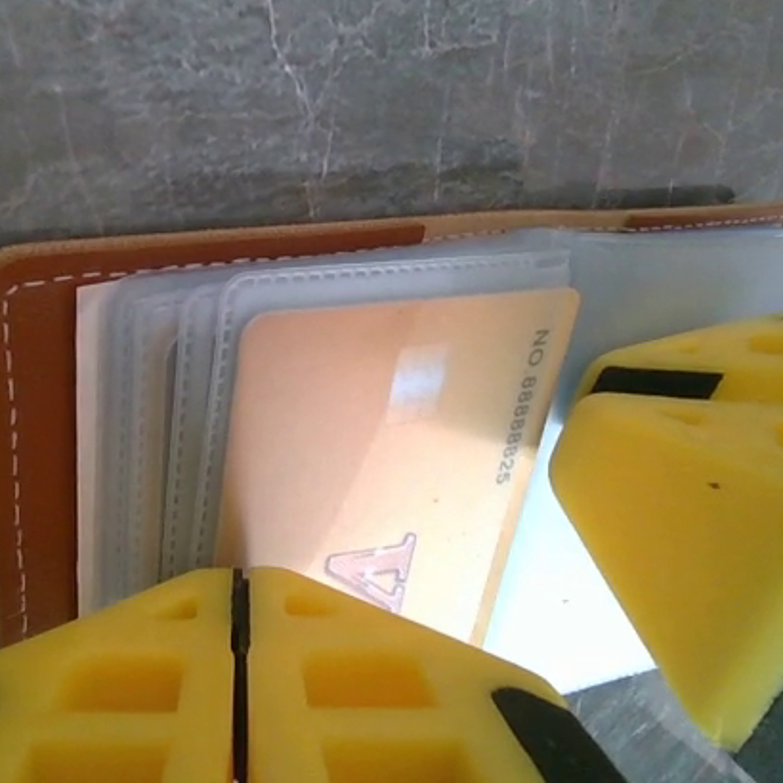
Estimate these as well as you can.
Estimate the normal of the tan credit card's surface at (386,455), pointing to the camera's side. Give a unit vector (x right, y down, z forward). (0.63, 0.39, -0.67)
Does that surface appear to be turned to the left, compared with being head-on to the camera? no
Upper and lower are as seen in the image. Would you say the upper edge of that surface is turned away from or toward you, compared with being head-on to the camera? toward me
